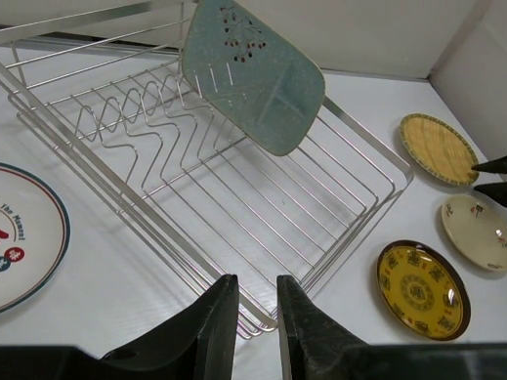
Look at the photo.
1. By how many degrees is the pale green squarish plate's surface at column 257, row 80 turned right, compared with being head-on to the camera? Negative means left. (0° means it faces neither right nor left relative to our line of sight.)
-32
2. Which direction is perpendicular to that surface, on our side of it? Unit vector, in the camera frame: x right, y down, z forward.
(-0.54, 0.27, -0.80)
